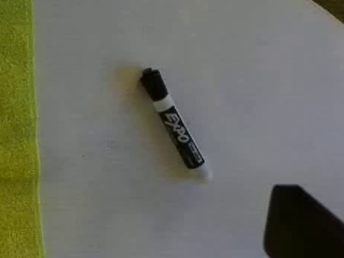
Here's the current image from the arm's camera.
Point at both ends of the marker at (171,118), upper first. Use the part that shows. (145,68) and (198,169)
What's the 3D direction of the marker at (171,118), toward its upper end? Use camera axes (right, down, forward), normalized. [-0.42, -0.83, -0.38]
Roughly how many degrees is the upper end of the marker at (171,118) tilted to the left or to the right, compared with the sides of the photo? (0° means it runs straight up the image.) Left by 28 degrees.
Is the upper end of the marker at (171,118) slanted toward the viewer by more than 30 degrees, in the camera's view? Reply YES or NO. NO
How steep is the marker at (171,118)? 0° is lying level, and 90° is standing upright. 2 degrees.
